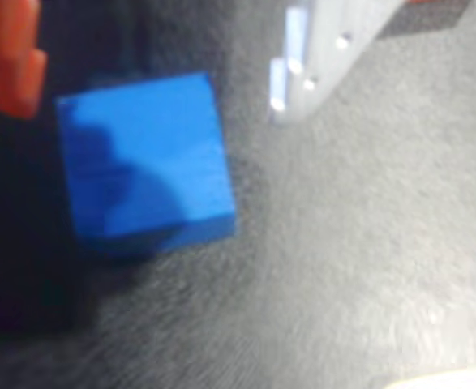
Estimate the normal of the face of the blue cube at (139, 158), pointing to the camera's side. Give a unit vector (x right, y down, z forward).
(0.01, -0.16, -0.99)
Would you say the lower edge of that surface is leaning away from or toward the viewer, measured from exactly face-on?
toward
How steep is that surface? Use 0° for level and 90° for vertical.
3 degrees
